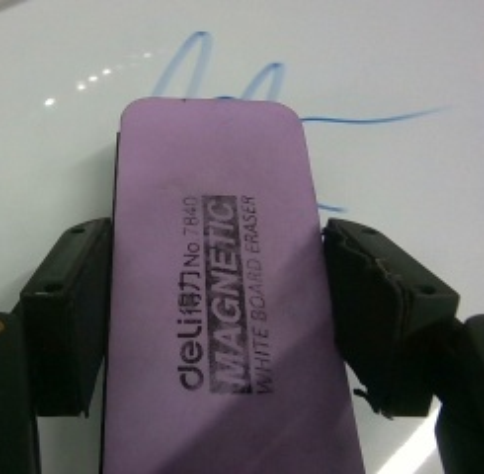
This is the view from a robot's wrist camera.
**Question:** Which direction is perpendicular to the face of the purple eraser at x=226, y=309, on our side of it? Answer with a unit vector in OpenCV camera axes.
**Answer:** [0.18, -0.42, -0.89]

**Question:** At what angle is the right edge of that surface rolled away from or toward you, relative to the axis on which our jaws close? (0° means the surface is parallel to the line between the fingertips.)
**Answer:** away from me by 3 deg

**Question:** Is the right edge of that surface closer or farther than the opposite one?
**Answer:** farther

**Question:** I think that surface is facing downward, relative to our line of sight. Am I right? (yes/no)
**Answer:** no

